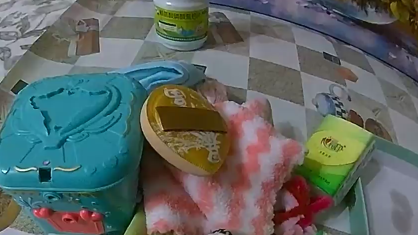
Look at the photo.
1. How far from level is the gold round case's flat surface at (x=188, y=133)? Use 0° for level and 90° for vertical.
30°
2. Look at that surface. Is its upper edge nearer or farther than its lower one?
farther
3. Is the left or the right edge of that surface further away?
right
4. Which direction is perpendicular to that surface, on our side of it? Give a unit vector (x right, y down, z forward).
x=0.54, y=-0.50, z=-0.67
